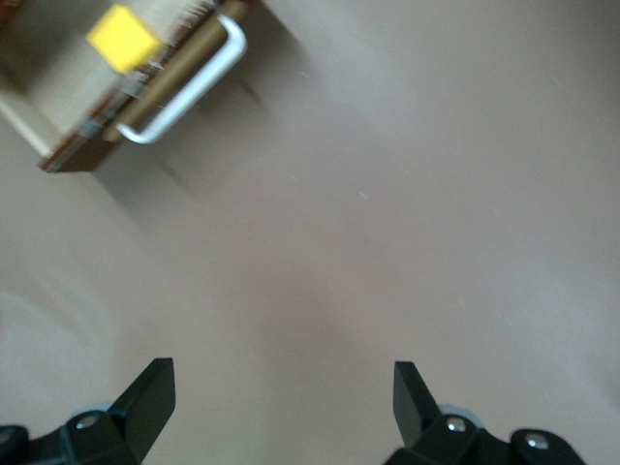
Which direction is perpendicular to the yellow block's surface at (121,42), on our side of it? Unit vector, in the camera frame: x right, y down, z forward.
x=-0.07, y=0.17, z=-0.98
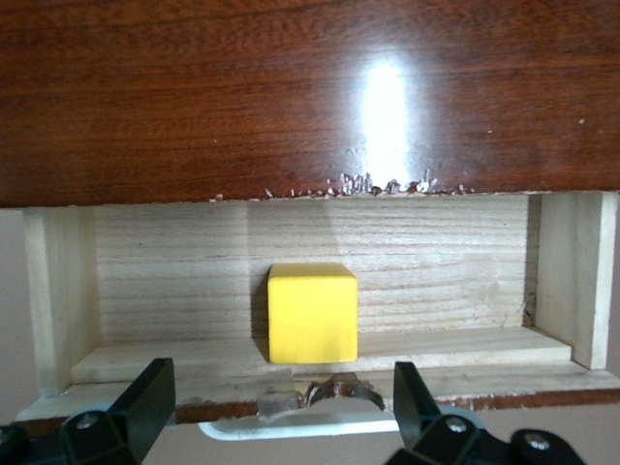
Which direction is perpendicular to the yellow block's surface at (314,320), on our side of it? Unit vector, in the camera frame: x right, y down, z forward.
x=0.08, y=0.07, z=-0.99
